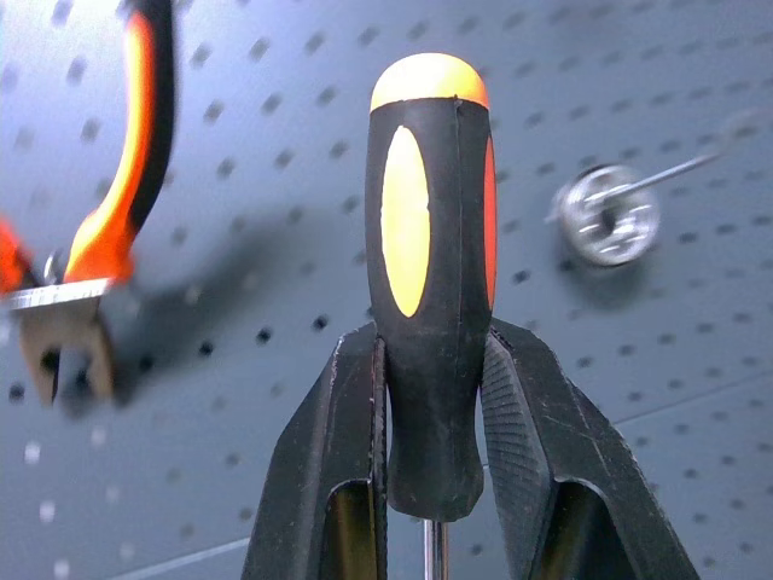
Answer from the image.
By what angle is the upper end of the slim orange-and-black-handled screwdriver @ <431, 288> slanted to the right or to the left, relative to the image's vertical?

Left by 2°.

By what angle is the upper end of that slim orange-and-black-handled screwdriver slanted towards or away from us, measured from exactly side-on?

Towards by 9°.

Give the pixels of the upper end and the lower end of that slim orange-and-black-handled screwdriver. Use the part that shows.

<423, 54> and <438, 521>

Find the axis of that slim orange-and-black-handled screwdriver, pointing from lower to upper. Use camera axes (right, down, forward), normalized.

(-0.04, -0.99, -0.12)

